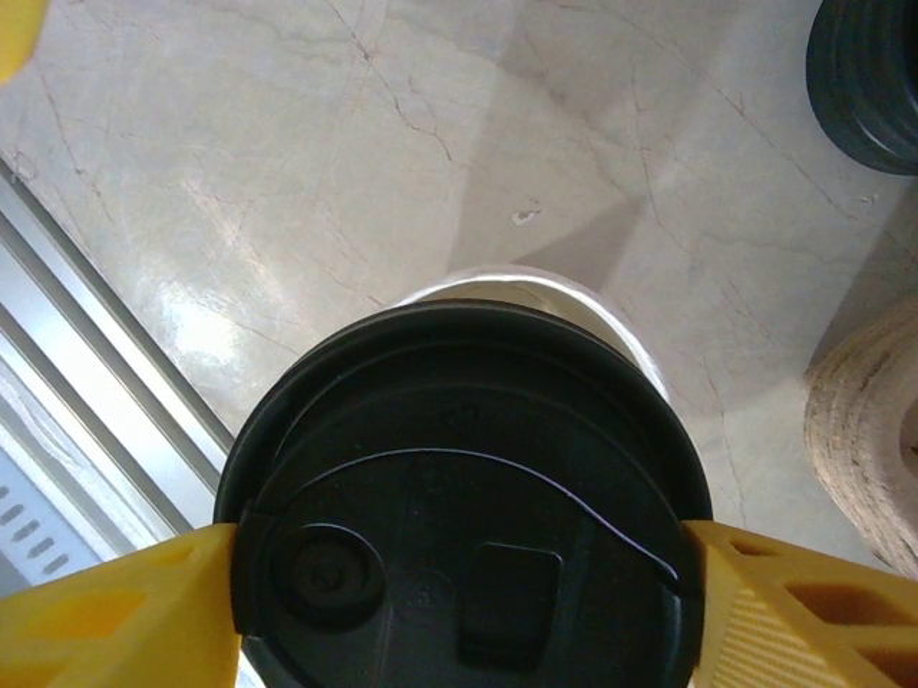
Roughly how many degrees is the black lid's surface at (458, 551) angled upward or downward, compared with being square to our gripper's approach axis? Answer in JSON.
{"direction": "up", "degrees": 17}

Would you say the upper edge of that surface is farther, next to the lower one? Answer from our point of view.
no

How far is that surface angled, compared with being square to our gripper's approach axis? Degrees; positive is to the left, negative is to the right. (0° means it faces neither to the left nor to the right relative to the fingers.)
2

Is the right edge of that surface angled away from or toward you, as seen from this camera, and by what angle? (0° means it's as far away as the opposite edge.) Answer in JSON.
{"direction": "toward", "degrees": 2}

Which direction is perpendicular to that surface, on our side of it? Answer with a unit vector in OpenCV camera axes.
(-0.03, 0.15, -0.99)

